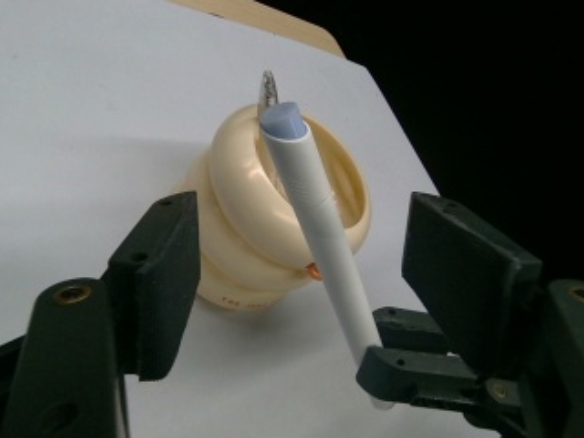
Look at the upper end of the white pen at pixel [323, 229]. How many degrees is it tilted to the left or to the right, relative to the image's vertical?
To the left by 21 degrees
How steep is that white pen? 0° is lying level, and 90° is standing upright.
31 degrees
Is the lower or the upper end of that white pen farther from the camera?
The lower end
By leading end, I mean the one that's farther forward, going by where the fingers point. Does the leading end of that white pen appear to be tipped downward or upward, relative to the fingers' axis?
Downward
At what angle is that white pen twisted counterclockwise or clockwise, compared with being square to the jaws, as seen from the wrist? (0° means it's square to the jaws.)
Counterclockwise by 21 degrees
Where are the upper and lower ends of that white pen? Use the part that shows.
[275, 101] and [373, 364]
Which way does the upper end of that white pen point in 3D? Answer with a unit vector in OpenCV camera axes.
(-0.33, -0.78, -0.54)
